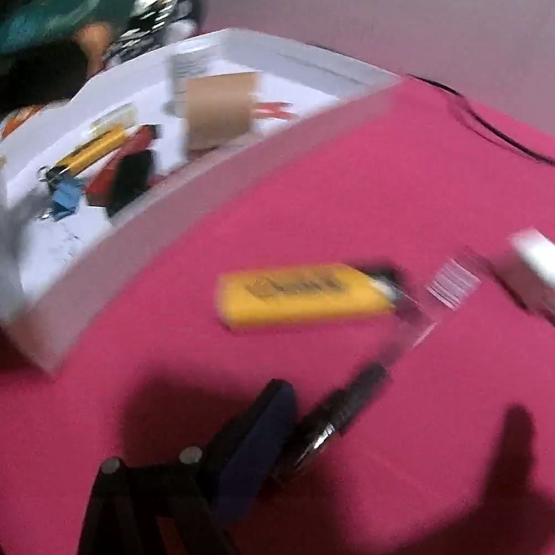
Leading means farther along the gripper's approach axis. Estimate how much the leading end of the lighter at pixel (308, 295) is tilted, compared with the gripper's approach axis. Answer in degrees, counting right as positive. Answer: 68
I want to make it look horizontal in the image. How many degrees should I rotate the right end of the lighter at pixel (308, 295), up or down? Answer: Turn it 4° down.
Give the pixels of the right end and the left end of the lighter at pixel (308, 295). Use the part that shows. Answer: (402, 288) and (215, 302)
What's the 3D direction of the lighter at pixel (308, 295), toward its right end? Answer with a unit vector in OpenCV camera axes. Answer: [0.99, -0.06, -0.09]
